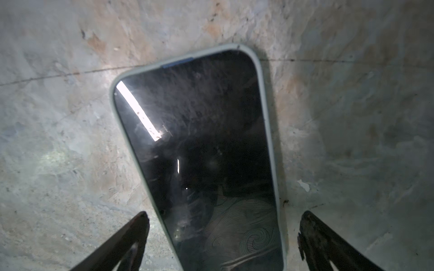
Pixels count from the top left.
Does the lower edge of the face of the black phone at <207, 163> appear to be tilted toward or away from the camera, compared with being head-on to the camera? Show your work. Normal (right, down, forward): x=-0.01, y=0.32, z=-0.95
Result: Away
